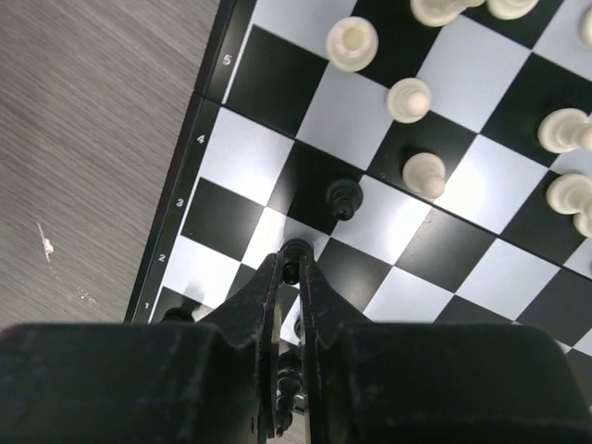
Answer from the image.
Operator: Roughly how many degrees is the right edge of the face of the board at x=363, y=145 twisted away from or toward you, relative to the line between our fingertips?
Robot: 7 degrees toward me
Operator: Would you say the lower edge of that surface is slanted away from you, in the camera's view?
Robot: yes
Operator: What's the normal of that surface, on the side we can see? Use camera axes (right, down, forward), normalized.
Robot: [-0.12, 0.38, -0.92]
